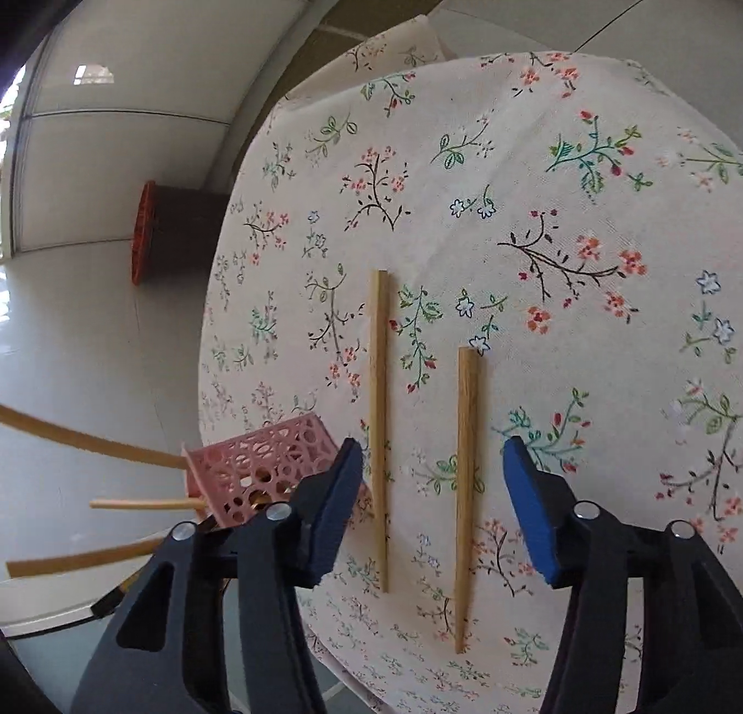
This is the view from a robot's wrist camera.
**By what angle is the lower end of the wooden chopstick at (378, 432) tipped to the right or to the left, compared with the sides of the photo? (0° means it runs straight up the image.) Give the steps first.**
Ends: lower (384, 592); upper (380, 270)
Result: Right by 1°

